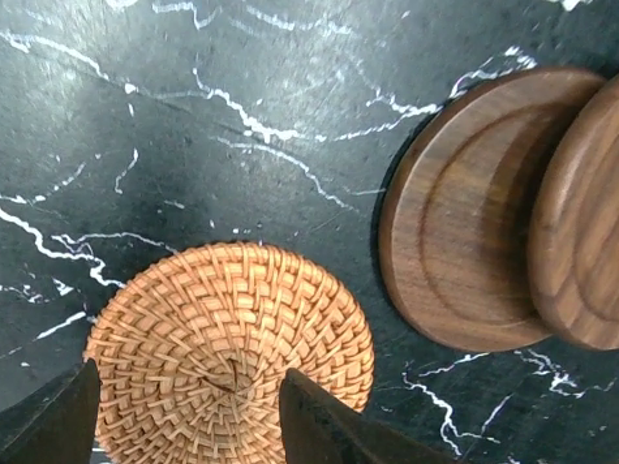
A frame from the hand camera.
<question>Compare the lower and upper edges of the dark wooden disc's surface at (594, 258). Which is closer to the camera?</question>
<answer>Upper</answer>
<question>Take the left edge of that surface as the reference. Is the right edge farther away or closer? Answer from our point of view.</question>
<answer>Farther away</answer>
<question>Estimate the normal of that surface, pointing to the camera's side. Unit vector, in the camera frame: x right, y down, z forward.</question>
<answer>(0.58, 0.13, -0.80)</answer>
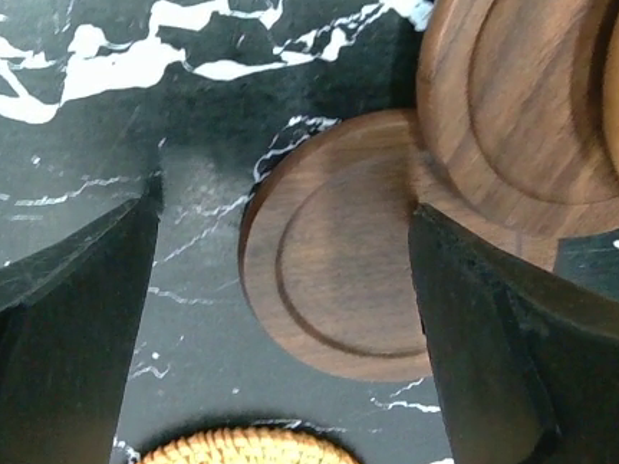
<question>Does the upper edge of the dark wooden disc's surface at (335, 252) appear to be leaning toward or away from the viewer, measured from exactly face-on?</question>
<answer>Toward</answer>
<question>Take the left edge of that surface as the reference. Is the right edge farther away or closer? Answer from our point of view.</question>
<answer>Farther away</answer>
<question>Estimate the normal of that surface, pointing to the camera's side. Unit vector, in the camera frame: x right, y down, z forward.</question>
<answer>(0.12, 0.55, -0.82)</answer>
